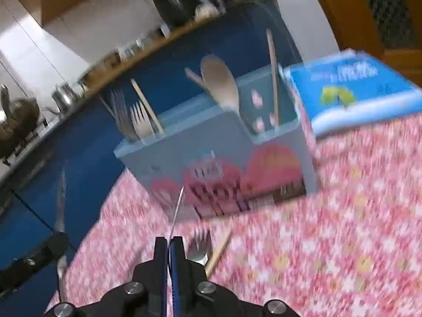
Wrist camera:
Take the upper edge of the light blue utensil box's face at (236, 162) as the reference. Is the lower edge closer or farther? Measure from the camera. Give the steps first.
Normal (right, down, forward): [-0.11, 0.54, -0.83]
Result: farther
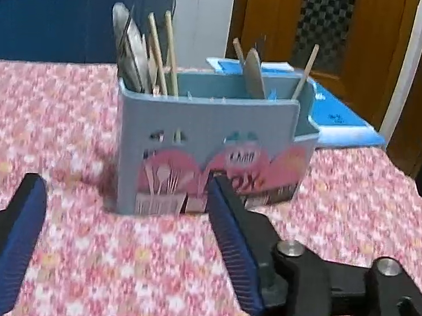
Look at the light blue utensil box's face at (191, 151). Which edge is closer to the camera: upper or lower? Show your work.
Normal (right, down, forward): [0.22, 0.55, -0.80]
Result: upper
